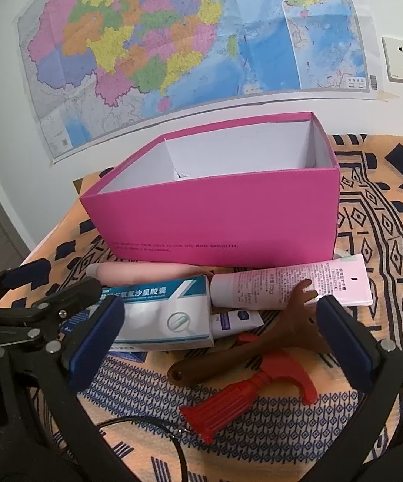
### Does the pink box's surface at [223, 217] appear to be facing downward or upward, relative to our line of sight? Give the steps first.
Normal (right, down, forward): (-0.32, 0.68, -0.66)
Result: Down.

